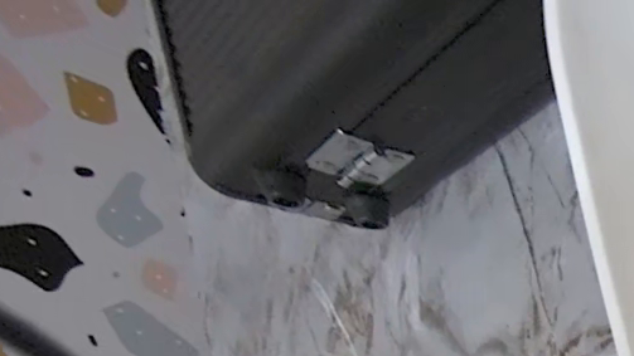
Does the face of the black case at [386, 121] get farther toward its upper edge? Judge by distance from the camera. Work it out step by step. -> Normal (right, down, forward): [0.05, 0.90, -0.43]
Result: no
